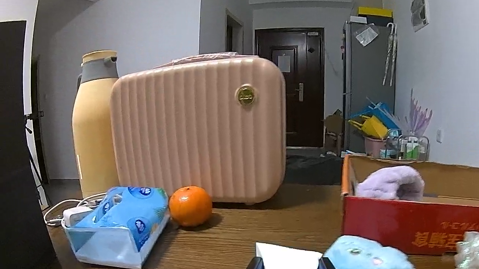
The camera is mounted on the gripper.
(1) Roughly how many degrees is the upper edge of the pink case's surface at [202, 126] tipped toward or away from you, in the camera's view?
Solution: 7° toward me
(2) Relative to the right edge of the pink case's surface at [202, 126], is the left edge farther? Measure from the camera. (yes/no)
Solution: yes
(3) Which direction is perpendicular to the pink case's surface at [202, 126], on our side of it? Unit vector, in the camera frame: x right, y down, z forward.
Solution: [-0.23, 0.14, -0.96]
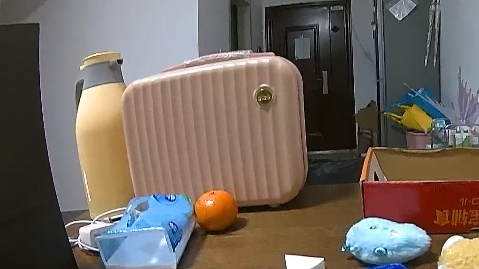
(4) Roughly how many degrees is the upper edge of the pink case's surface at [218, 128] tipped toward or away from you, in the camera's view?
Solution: 7° toward me
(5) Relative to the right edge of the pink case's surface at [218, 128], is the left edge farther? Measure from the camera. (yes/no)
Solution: yes
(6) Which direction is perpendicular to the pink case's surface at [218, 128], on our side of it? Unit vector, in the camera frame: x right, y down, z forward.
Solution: [-0.25, 0.13, -0.96]
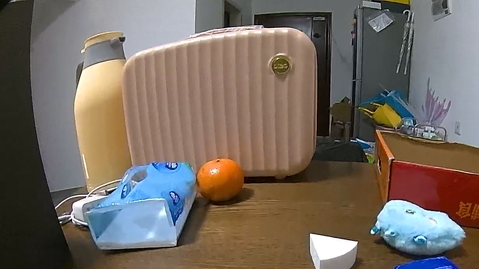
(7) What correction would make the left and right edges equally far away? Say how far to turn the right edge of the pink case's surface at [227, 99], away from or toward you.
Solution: turn it 14° away from me
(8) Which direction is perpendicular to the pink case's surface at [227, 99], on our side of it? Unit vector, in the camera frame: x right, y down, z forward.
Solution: [-0.21, 0.17, -0.96]
